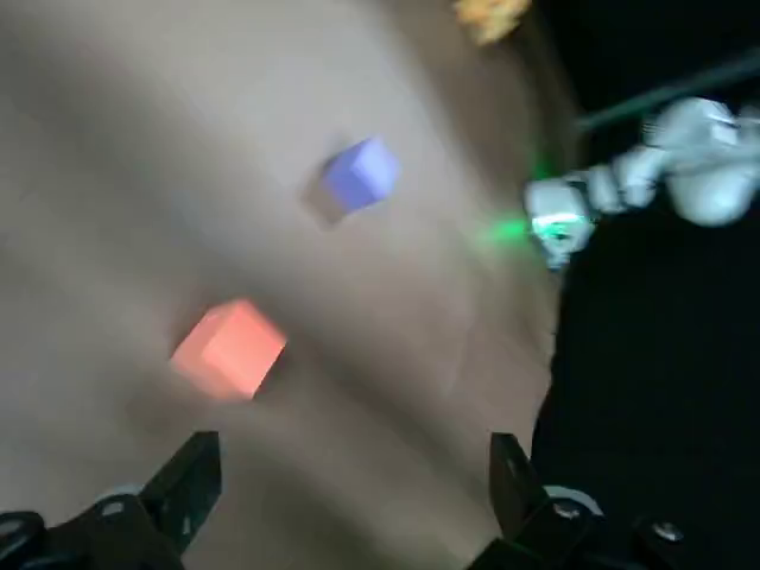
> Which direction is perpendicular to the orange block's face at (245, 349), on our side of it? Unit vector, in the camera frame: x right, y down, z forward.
[0.73, -0.23, -0.65]
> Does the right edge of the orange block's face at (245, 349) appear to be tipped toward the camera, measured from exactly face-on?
no
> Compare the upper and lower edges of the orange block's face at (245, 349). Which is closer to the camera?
the lower edge
